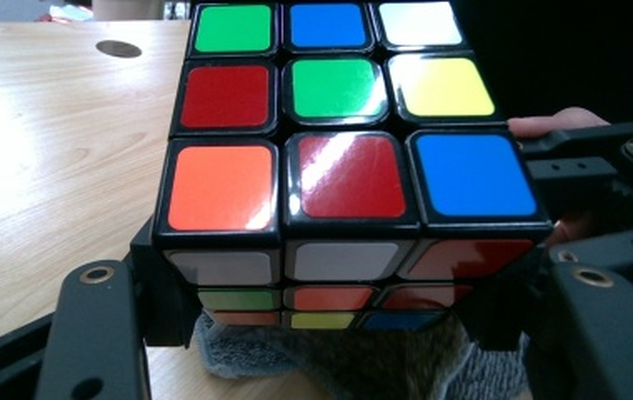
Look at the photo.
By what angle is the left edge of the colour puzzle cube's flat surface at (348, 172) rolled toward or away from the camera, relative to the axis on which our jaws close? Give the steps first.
Normal (right, down, forward): (0.04, -0.45, -0.89)
Line between the fingertips: (0.99, 0.00, 0.10)
Result: 3 degrees away from the camera
